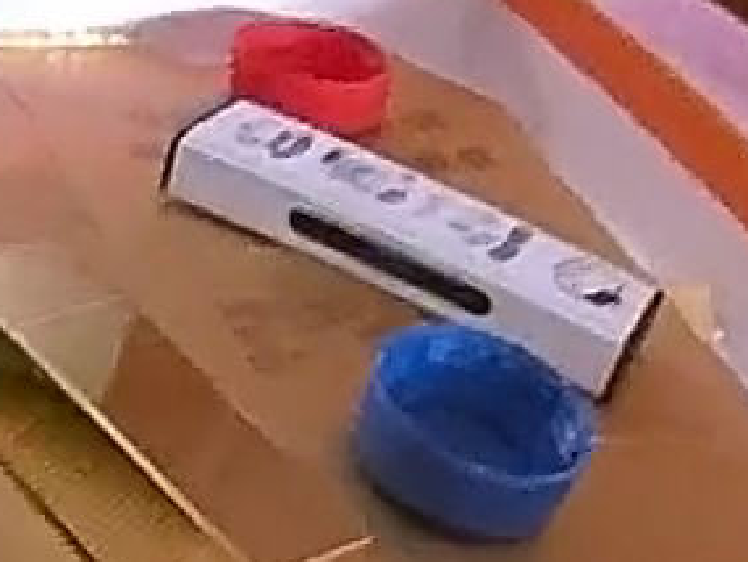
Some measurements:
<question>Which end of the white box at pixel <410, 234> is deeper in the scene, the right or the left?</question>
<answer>the left end</answer>
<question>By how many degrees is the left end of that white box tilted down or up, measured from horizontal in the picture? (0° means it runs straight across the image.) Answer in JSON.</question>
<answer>{"direction": "up", "degrees": 25}</answer>
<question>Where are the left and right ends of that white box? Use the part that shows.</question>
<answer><176, 132> and <639, 348></answer>
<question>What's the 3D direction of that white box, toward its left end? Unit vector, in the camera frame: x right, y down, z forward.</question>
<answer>x=-0.88, y=-0.41, z=0.22</answer>
